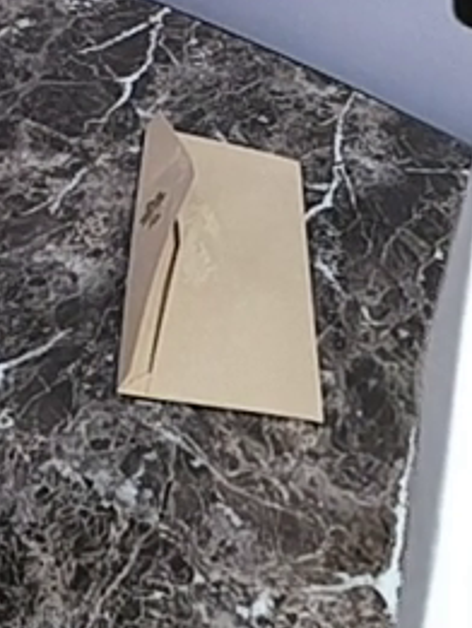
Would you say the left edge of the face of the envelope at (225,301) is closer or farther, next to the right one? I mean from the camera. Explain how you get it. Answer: Normal (right, down, forward): [0.29, -0.63, -0.72]
Result: closer
